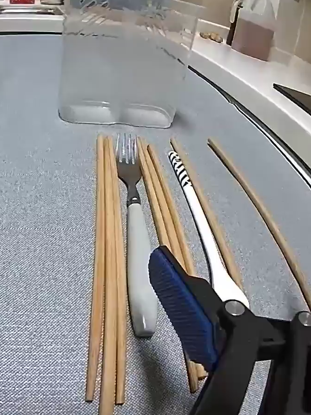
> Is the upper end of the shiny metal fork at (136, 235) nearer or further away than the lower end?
Further away
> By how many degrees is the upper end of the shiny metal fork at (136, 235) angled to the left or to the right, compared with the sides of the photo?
5 deg left
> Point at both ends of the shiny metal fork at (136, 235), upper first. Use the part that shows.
(123, 133) and (142, 337)
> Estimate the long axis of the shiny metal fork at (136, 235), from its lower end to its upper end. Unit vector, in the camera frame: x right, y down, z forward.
x=-0.14, y=-0.66, z=0.74
